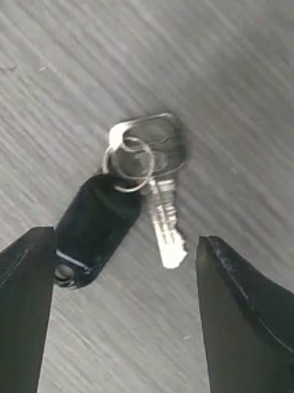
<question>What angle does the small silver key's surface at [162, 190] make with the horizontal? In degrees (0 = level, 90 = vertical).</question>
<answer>3°</answer>
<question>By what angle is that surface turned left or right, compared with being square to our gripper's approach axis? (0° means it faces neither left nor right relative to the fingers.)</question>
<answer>left by 11°</answer>
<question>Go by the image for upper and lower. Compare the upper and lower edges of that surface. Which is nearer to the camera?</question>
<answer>the upper edge</answer>
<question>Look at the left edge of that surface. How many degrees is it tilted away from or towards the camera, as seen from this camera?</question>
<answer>away from the camera by 6°</answer>
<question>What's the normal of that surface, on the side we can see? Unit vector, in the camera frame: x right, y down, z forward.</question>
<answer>x=-0.13, y=0.29, z=-0.95</answer>
